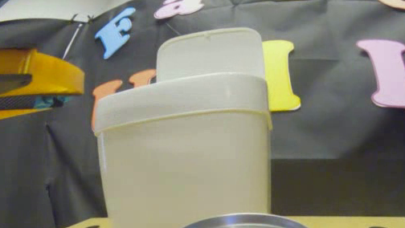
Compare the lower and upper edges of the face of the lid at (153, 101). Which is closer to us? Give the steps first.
Normal (right, down, forward): [-0.27, -0.20, -0.94]
Result: The lower edge
